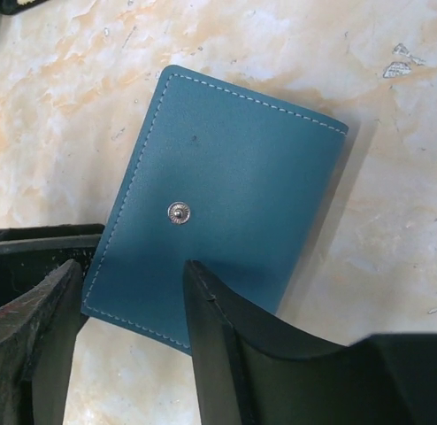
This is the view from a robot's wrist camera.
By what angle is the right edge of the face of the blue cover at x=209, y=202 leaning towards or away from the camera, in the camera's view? towards the camera by 3°
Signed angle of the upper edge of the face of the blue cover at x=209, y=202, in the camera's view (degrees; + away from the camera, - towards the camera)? -3
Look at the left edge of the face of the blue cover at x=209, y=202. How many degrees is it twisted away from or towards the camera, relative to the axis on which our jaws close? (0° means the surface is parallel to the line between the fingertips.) away from the camera by 13°
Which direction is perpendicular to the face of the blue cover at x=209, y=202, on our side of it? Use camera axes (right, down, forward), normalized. x=-0.02, y=0.08, z=-1.00
